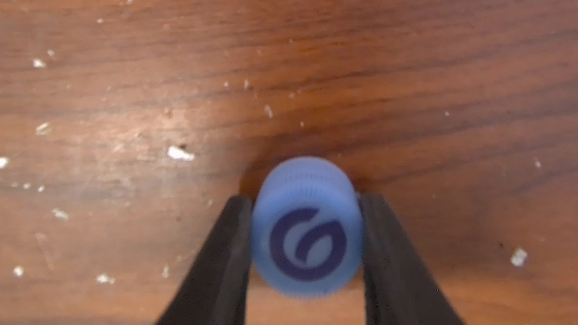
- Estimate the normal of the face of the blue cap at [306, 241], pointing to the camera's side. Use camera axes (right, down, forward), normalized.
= x=0.03, y=0.40, z=-0.92
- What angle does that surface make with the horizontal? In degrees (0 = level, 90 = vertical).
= 5 degrees
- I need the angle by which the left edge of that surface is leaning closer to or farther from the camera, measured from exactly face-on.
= 5 degrees closer
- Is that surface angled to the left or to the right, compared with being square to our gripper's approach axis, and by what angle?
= 2 degrees right
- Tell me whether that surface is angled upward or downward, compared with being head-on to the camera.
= Down
